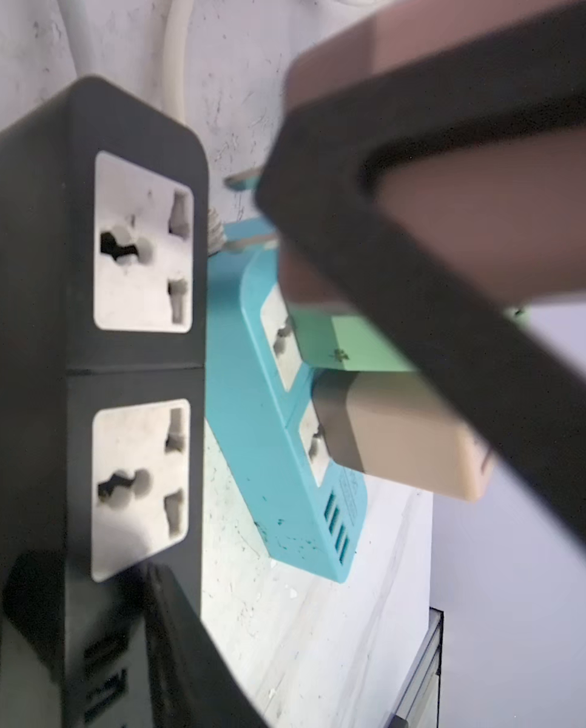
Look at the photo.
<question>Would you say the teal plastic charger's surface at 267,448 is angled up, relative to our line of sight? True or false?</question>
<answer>False</answer>
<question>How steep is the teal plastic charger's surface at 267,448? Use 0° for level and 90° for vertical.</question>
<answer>86 deg</answer>
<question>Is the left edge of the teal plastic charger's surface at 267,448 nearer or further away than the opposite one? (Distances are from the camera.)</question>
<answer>Further away</answer>
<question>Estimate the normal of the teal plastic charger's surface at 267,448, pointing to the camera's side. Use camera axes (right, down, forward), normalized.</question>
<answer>(-0.25, 0.67, -0.70)</answer>
